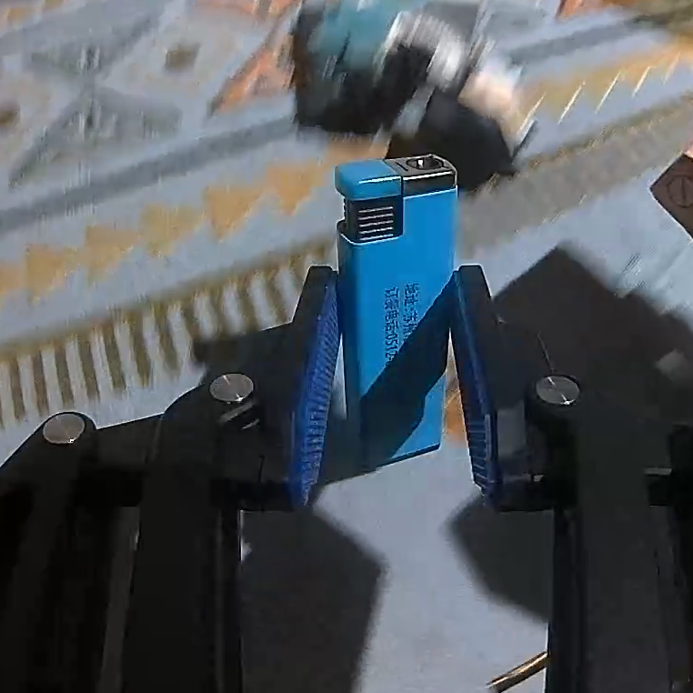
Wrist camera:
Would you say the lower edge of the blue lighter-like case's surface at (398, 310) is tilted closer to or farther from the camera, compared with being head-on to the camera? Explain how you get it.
Normal (right, down, forward): x=0.29, y=0.52, z=-0.80
Result: Farther from the camera
